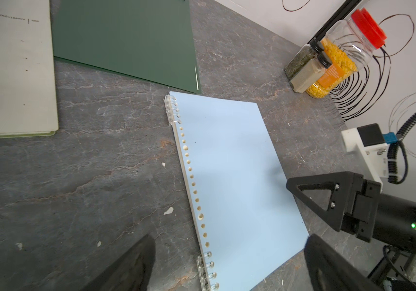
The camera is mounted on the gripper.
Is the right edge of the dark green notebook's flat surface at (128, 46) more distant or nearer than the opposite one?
more distant
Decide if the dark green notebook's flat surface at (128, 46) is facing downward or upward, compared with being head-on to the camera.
upward
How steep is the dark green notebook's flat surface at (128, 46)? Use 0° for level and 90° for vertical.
0 degrees
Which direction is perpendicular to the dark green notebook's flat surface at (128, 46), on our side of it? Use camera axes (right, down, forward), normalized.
[0.39, -0.43, -0.82]
